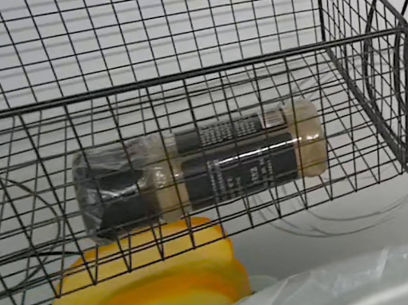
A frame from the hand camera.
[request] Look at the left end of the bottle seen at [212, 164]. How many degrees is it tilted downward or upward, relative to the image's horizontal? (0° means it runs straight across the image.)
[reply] downward by 15°
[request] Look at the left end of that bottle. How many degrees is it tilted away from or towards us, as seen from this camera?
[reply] towards us by 2°
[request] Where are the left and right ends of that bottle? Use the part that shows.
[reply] [77, 200] and [323, 133]
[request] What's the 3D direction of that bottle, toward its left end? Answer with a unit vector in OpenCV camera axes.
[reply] x=-0.97, y=0.24, z=-0.02
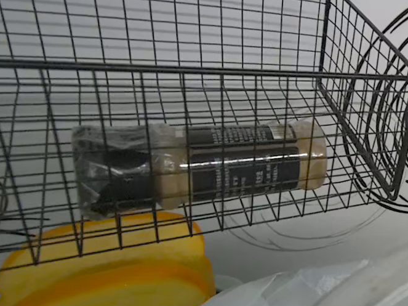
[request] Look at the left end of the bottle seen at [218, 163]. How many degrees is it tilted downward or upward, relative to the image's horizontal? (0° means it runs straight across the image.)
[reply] downward by 5°
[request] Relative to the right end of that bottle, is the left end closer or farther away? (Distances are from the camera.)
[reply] closer
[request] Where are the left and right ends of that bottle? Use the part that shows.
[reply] [75, 177] and [327, 154]
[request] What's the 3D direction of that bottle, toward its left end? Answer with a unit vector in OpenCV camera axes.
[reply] x=-0.99, y=0.09, z=-0.13
